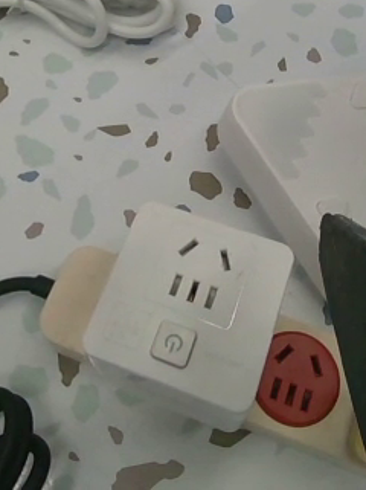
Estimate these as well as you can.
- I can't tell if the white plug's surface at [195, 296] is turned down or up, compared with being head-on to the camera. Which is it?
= up
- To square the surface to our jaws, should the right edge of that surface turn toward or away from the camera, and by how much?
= turn it away from the camera by 3°
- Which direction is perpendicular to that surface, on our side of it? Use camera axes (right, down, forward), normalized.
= [-0.02, -0.34, -0.94]
